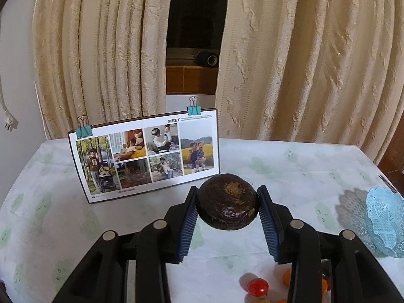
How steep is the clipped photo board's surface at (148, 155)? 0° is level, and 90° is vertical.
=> 72°.
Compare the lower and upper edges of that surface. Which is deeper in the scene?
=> Lower.
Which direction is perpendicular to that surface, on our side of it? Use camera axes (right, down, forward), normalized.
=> (0.38, 0.28, -0.88)
